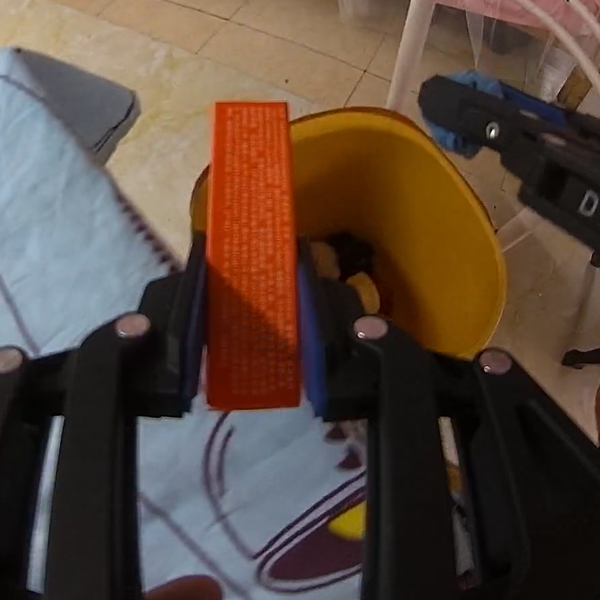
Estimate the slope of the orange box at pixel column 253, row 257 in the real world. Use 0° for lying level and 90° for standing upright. 2 degrees
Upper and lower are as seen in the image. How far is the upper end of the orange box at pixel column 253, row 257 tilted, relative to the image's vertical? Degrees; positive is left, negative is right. 1
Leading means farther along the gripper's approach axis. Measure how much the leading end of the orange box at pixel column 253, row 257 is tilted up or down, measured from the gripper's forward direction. 45 degrees up
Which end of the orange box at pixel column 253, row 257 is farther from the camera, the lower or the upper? the upper end
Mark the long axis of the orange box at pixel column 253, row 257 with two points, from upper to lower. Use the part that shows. column 250, row 101 and column 257, row 411
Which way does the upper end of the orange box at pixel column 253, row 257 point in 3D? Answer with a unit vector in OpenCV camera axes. x=-0.06, y=-0.99, z=0.16
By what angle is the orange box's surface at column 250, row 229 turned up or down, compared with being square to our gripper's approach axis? 46 degrees up
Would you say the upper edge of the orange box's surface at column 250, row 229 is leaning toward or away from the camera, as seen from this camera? away from the camera
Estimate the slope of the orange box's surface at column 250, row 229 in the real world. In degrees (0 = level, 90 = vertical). 6 degrees
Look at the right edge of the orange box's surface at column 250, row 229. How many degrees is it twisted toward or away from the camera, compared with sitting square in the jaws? 0 degrees
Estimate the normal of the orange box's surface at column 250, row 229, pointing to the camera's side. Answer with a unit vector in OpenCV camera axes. x=0.13, y=-0.17, z=-0.98
